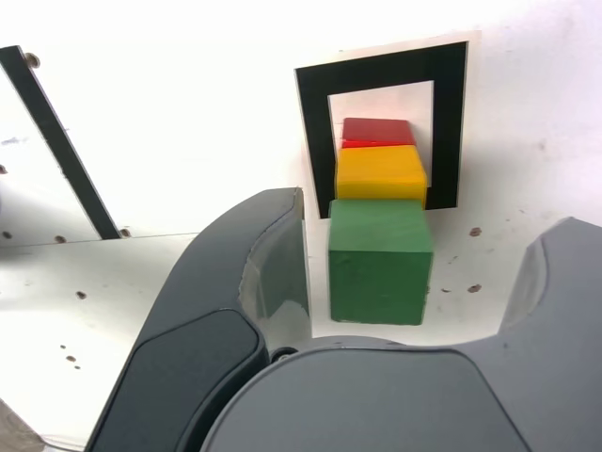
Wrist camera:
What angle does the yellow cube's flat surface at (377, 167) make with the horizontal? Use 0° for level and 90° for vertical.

87 degrees

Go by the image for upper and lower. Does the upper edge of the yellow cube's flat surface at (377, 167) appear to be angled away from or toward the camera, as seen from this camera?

away from the camera

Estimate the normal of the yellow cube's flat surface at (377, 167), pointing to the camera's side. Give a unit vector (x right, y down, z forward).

[-0.10, -0.81, -0.58]

